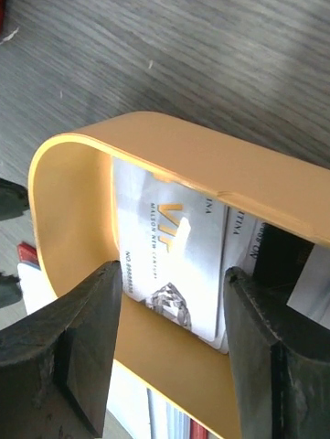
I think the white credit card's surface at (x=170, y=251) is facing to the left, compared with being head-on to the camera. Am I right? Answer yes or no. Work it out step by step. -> Normal (right, down, forward): [-0.57, 0.44, -0.69]
Result: yes
